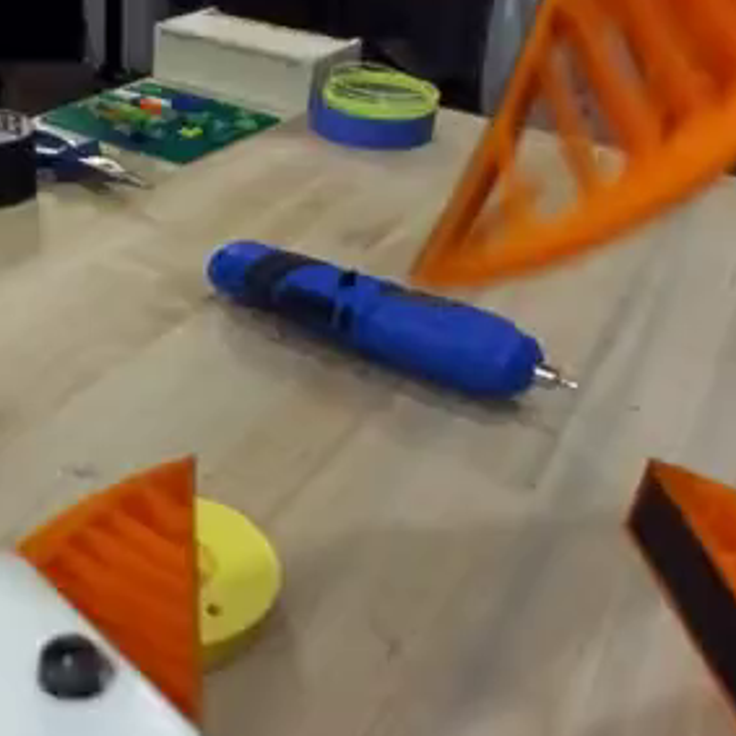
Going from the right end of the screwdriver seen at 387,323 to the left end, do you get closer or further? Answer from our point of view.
further
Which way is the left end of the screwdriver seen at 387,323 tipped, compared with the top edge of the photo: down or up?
up
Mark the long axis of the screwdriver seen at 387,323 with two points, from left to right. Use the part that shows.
211,258 and 574,391
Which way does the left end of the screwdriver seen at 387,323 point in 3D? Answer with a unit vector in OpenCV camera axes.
(-0.86, -0.35, 0.37)
